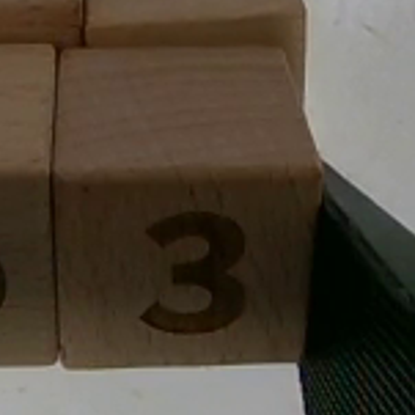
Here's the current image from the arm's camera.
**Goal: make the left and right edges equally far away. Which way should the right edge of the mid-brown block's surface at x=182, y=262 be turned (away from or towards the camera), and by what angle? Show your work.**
Normal (right, down, forward): [0.08, 0.56, -0.82]
Result: Turn it 4° towards the camera.

